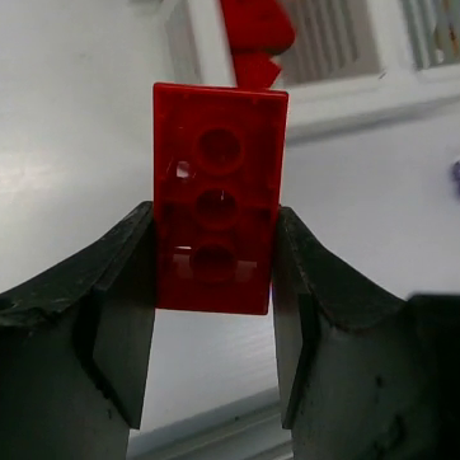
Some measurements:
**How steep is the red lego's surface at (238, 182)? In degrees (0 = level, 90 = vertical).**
25°

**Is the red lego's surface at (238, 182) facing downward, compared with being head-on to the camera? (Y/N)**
Y

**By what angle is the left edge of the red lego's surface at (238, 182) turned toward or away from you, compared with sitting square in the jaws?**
0°

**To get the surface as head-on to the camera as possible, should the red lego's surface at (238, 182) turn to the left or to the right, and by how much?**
0°

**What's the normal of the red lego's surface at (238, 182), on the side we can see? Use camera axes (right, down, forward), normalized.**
(-0.01, 0.34, -0.94)

